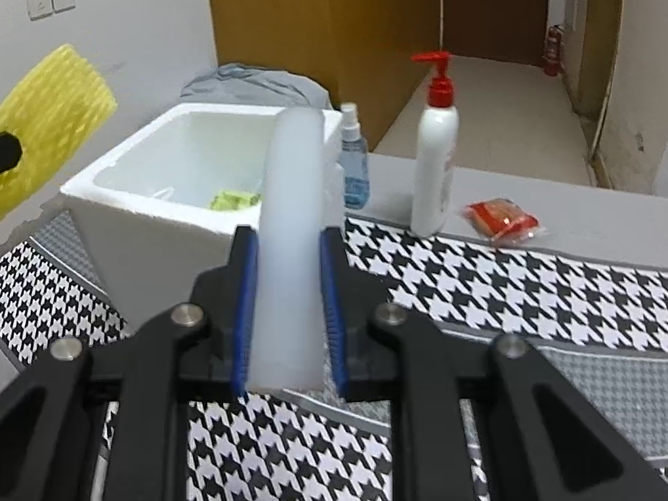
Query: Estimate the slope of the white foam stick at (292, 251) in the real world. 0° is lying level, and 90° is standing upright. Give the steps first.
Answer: Ends: lower (288, 392); upper (295, 107)
Axis, upper to lower (right, down, forward): x=0.03, y=0.92, z=-0.38
Up: x=-0.02, y=-0.73, z=-0.68
Result: 25°
